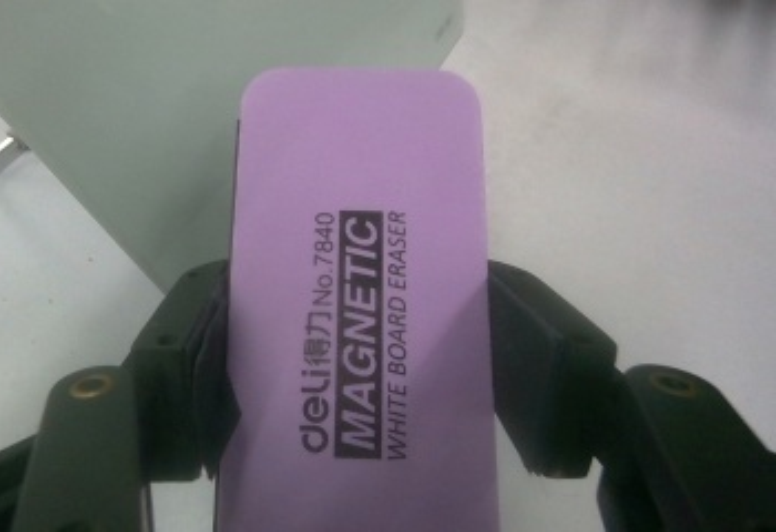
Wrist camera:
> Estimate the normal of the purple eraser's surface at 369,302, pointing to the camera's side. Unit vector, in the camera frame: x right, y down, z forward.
[0.18, -0.16, -0.97]
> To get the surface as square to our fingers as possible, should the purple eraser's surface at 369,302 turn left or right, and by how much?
Turn it 1° left.
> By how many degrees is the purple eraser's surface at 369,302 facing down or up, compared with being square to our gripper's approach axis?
27° up.
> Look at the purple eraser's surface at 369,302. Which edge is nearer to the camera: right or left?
Left.
